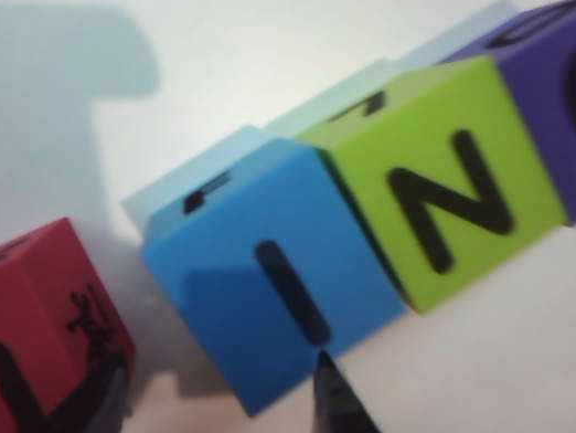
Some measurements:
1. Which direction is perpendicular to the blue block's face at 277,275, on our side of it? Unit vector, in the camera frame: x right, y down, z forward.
x=0.19, y=0.17, z=-0.97
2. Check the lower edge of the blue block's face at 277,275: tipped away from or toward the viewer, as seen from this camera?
away
